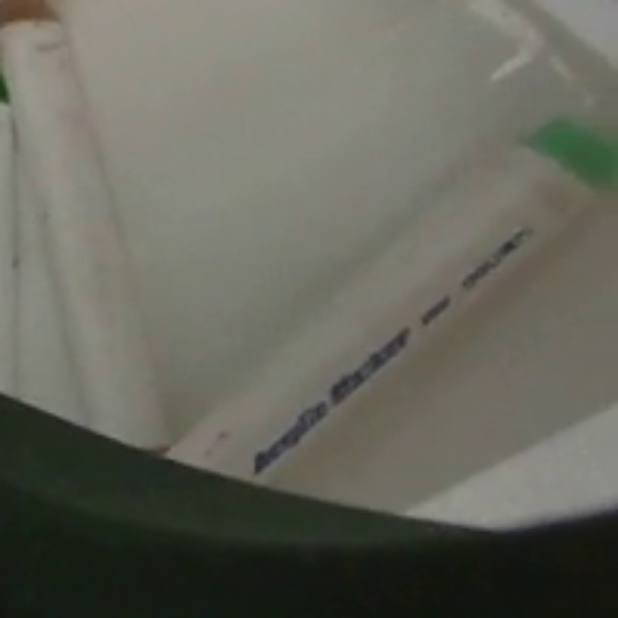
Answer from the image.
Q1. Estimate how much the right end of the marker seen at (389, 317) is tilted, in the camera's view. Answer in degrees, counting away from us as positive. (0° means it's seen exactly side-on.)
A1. -13

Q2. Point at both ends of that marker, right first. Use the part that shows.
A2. (602, 133) and (203, 481)

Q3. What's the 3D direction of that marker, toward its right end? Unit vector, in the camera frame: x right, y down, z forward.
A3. [0.64, -0.73, -0.24]

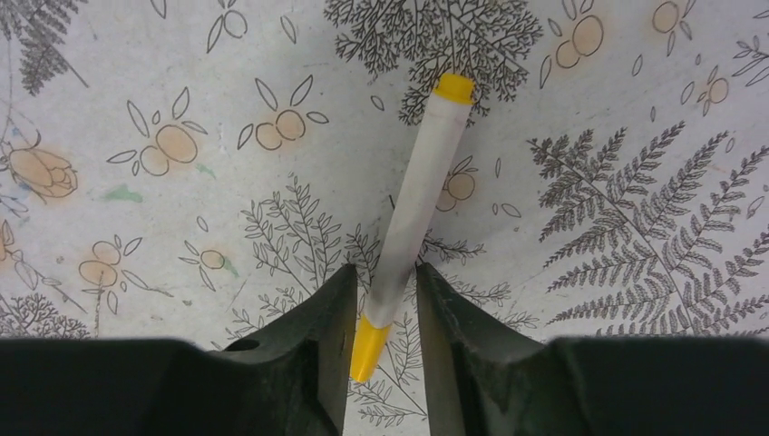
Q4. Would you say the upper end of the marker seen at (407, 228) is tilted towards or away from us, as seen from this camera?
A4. Towards.

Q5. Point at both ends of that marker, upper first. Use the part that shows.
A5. (459, 75) and (355, 380)

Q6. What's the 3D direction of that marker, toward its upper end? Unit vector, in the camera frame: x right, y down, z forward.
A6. [0.27, -0.87, -0.42]

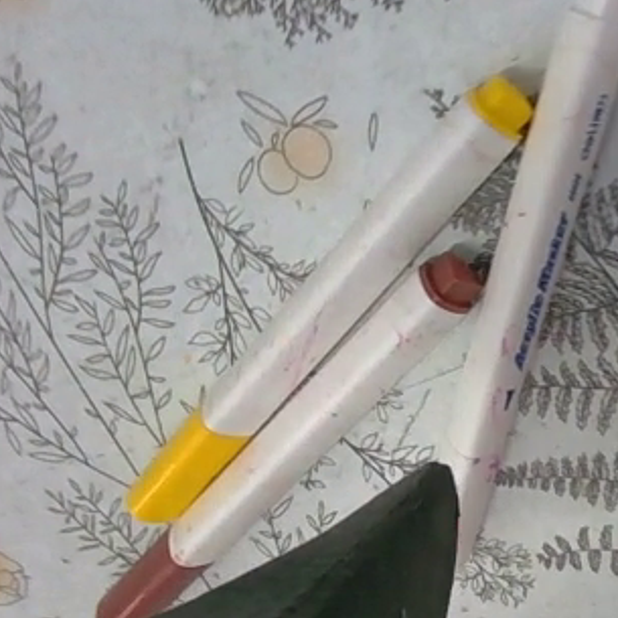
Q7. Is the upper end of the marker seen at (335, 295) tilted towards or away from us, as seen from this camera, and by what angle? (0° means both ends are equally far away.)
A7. 26 degrees towards.

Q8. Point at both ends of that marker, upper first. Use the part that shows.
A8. (515, 87) and (142, 521)

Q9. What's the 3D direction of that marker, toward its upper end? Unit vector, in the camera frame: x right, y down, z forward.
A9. [0.57, -0.70, -0.43]

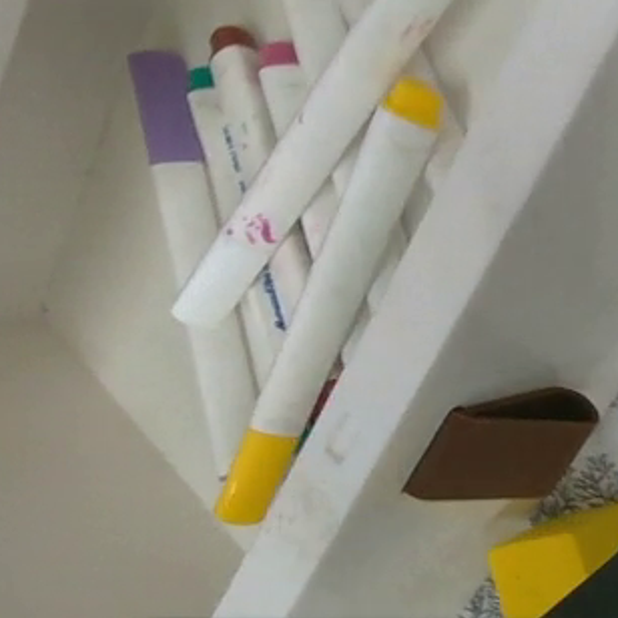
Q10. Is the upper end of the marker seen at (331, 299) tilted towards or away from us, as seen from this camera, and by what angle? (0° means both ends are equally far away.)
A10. 27 degrees towards.

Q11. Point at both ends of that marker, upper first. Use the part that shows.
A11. (426, 84) and (233, 524)

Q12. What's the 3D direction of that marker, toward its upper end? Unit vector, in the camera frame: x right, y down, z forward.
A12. [0.34, -0.83, -0.44]

